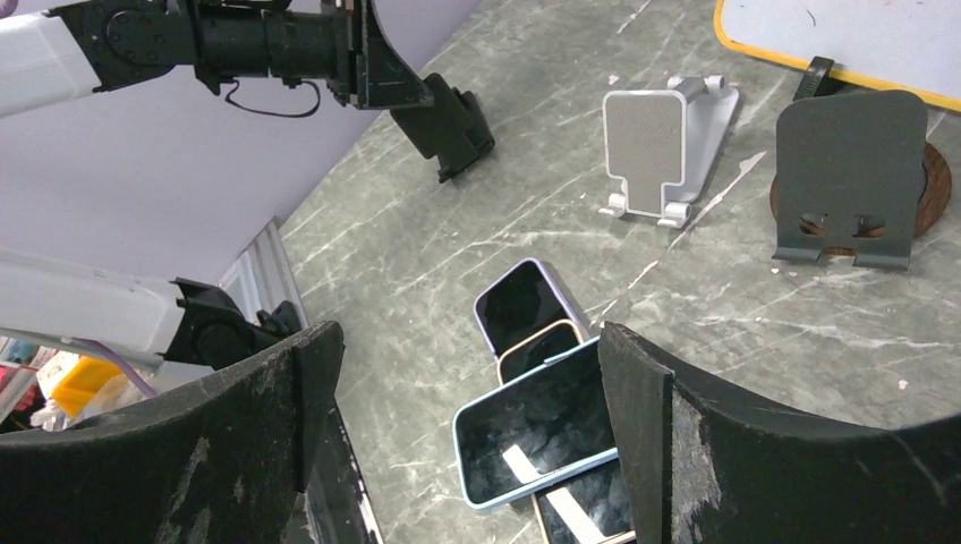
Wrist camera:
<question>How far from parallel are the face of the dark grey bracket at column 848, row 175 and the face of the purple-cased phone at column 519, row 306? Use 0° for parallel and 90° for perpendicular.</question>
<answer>58 degrees</answer>
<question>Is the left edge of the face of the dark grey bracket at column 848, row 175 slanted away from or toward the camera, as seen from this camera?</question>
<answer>away</answer>
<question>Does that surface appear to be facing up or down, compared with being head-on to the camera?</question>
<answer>down</answer>
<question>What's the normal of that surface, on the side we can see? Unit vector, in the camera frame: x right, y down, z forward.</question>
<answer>[-0.63, 0.52, -0.57]</answer>
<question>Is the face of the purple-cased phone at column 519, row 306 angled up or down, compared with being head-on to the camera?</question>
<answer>up</answer>
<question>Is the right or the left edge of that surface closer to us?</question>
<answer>right</answer>
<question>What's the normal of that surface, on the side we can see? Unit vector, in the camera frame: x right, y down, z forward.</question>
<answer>[-0.58, -0.44, -0.69]</answer>
